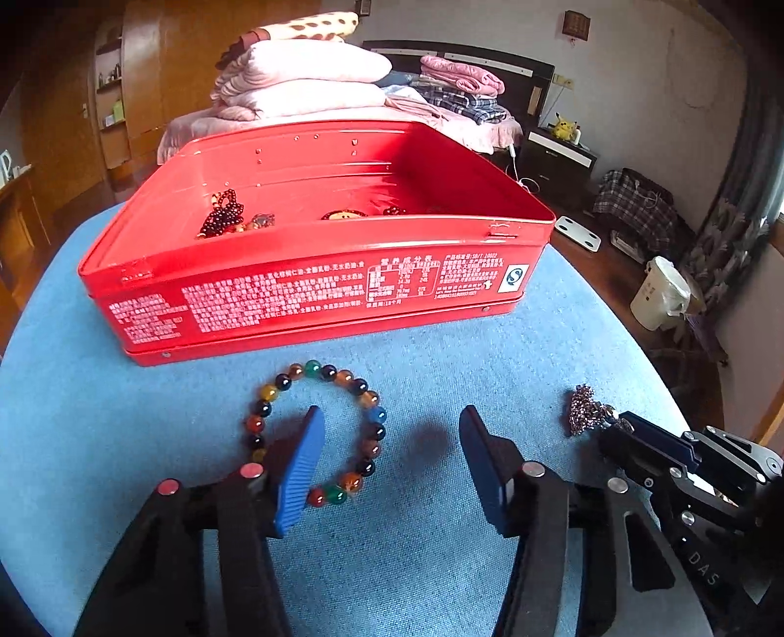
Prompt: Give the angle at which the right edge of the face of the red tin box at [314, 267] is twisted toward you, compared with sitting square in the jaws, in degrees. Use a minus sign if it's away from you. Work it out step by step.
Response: Normal (right, down, forward): (0.27, 0.72, -0.64)
Line between the fingertips: (1.00, 0.01, 0.01)
Result: -16

